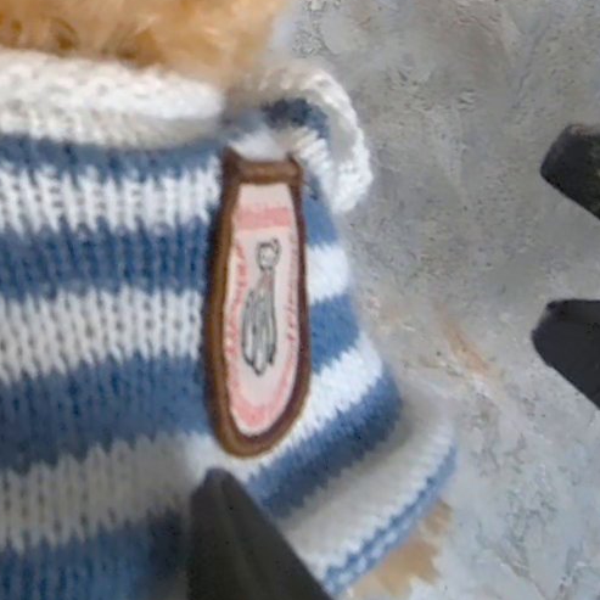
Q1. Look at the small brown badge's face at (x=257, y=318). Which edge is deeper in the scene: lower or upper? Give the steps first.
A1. Normal (right, down, forward): [0.91, 0.07, -0.40]
Result: the lower edge

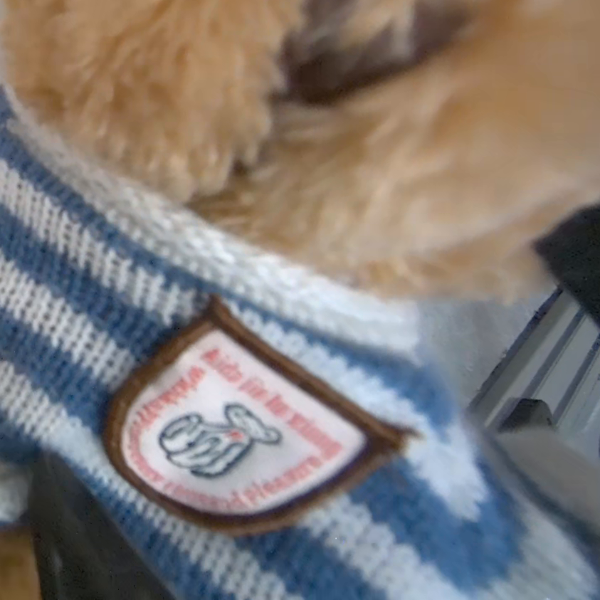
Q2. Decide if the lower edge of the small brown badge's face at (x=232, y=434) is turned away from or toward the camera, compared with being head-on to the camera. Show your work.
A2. Normal (right, down, forward): [0.38, 0.29, -0.88]
Result: away from the camera

